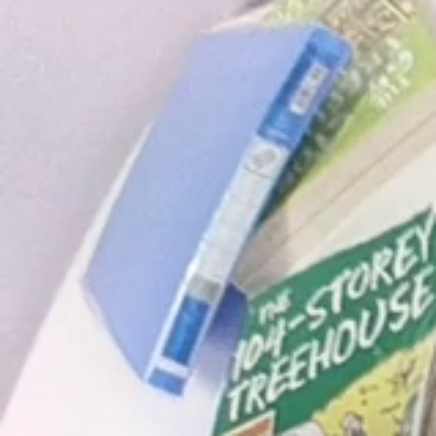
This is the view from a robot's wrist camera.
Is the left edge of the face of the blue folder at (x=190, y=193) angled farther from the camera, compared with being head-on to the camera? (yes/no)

yes

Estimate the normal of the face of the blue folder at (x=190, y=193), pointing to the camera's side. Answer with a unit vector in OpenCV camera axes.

x=-0.87, y=-0.40, z=-0.29

